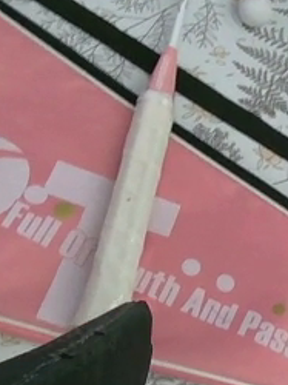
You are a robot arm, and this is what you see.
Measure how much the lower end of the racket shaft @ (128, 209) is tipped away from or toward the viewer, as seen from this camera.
Toward by 24 degrees.

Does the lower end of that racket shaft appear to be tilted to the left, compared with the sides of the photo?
Yep.

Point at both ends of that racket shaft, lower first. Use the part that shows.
(97, 328) and (160, 91)

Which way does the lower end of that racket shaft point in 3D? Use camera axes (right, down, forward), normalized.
x=-0.23, y=0.88, z=-0.41

